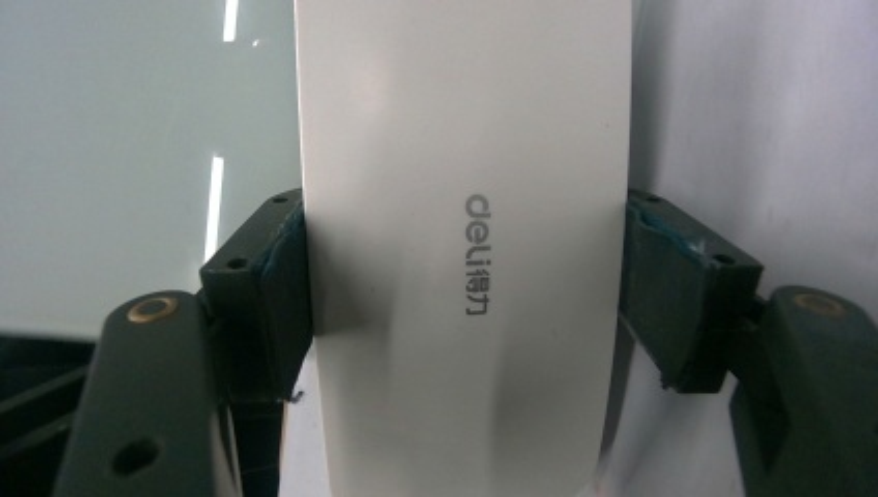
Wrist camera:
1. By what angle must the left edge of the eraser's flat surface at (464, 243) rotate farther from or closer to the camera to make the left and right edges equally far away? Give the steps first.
Normal (right, down, forward): (0.07, 0.14, -0.99)
Result: turn it farther from the camera by 7 deg
